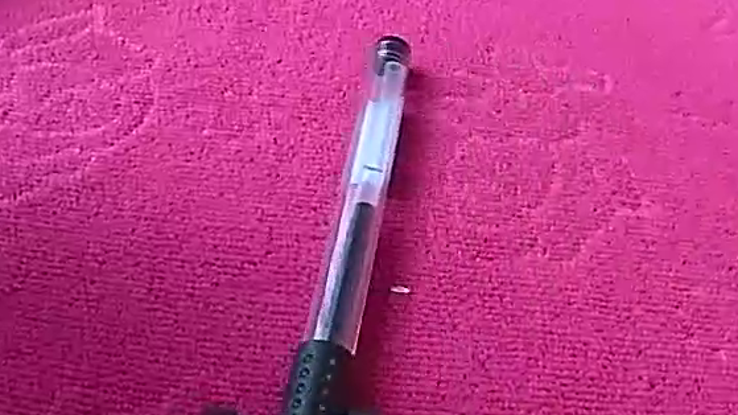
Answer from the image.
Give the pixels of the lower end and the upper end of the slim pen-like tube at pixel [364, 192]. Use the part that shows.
[331, 348] and [395, 37]
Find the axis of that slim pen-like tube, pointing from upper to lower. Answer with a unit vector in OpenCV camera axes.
x=-0.15, y=0.75, z=-0.65
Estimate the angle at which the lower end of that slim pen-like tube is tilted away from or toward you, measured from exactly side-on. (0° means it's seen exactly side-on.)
43° toward
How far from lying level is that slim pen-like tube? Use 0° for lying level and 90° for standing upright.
1°
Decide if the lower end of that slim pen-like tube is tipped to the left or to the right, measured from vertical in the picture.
left
